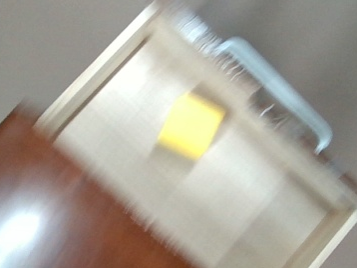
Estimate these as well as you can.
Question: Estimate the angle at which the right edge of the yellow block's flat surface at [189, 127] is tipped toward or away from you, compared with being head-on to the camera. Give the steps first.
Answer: Normal (right, down, forward): [0.06, -0.05, -1.00]
Result: away from me by 5°

